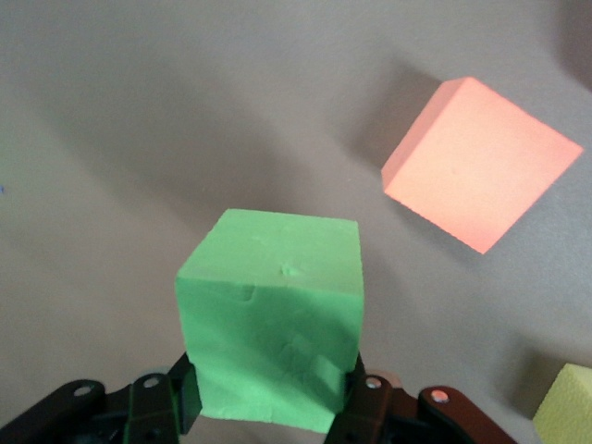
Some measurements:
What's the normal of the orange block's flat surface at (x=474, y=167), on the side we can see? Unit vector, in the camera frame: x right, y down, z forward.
x=-0.19, y=0.33, z=-0.92
